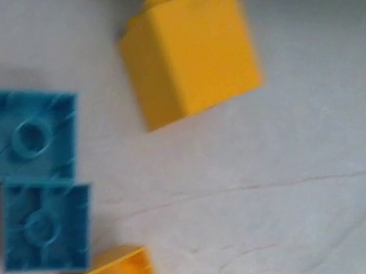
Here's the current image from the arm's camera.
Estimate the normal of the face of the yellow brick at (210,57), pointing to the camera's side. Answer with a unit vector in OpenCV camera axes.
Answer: [0.47, -0.17, -0.87]
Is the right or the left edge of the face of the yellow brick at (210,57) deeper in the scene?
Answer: right
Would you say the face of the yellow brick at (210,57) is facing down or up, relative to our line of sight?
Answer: up
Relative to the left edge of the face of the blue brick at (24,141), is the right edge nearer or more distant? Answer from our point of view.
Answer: more distant
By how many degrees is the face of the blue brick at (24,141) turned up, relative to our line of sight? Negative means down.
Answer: -1
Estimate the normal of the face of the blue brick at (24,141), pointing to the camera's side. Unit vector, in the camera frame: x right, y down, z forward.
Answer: [0.55, 0.04, -0.83]
